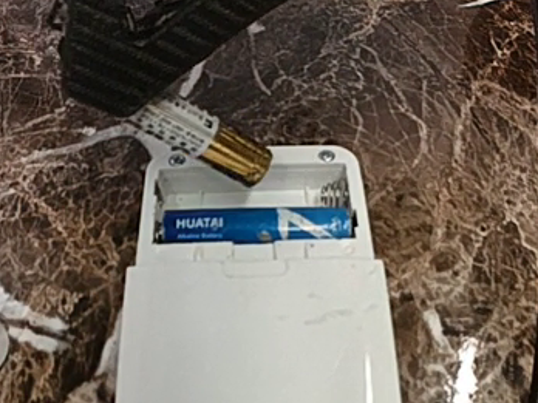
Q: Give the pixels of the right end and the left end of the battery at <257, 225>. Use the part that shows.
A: <351, 223> and <162, 228>
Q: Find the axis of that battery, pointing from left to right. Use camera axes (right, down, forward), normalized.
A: x=1.00, y=-0.02, z=-0.01
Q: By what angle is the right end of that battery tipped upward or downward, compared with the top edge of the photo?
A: Up by 1°.
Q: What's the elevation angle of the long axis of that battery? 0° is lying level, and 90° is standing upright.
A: 1°.
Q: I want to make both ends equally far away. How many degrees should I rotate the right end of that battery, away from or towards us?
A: Turn it away from us by 2°.
